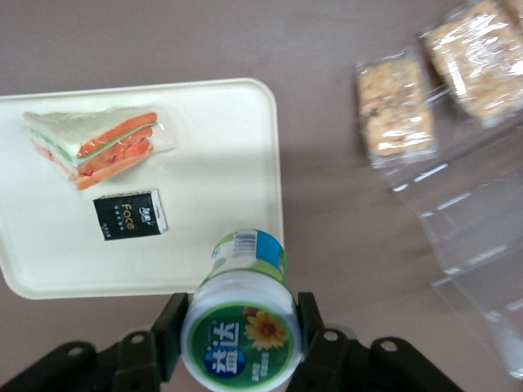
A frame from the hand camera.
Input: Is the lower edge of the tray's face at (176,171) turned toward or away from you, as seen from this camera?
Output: Away
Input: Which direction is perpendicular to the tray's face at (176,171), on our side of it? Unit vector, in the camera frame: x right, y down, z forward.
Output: (-0.04, 0.28, -0.96)
